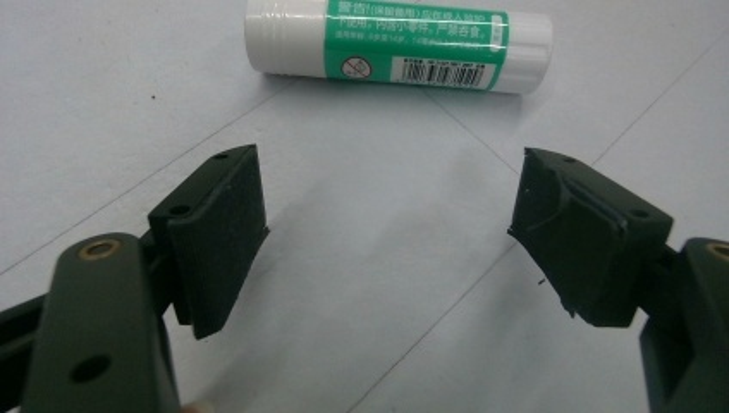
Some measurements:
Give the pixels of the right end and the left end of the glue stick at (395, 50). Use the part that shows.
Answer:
(550, 58) and (246, 43)
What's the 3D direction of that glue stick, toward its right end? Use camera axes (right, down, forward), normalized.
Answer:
x=1.00, y=0.06, z=-0.04
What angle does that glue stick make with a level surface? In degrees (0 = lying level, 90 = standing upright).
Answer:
1°.
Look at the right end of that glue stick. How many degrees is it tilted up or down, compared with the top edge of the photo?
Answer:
Down by 3°.
